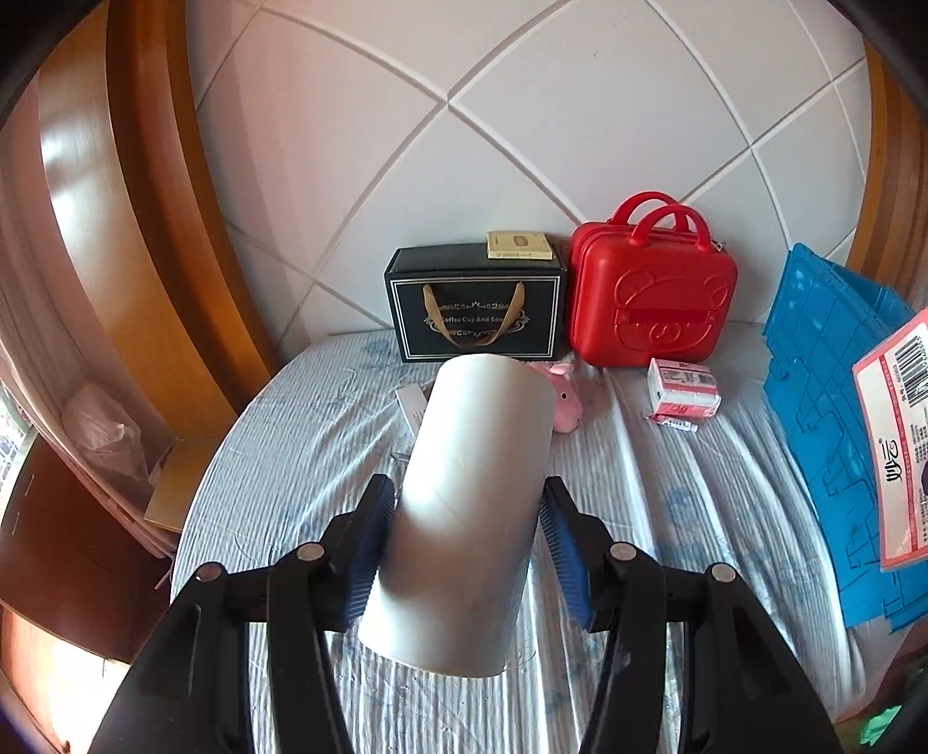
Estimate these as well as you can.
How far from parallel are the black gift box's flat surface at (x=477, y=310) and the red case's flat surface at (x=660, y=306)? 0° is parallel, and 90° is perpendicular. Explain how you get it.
Normal (right, down, forward): x=-0.05, y=0.68, z=-0.73
Other normal: x=0.04, y=0.64, z=-0.77
Result: 6 degrees

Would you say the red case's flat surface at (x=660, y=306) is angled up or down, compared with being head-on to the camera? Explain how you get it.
Normal (right, down, forward): x=0.04, y=0.64, z=-0.77
Result: Down

